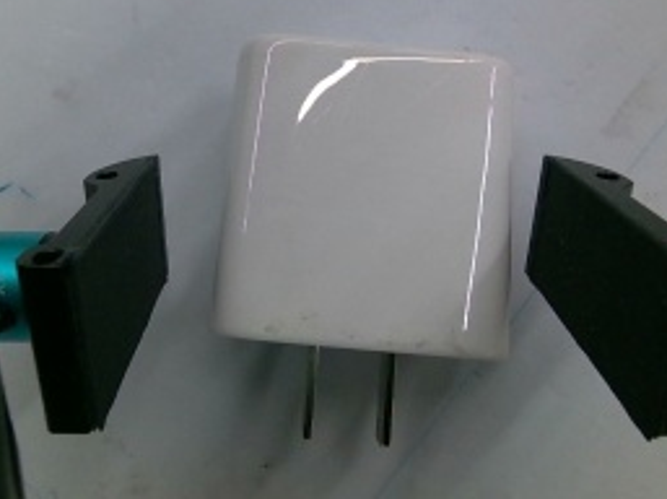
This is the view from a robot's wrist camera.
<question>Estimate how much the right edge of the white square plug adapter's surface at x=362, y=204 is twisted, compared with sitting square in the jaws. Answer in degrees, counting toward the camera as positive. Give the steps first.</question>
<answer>Normal (right, down, forward): (0.08, -0.03, -1.00)
Line between the fingertips: (1.00, 0.00, 0.06)
Result: -1</answer>
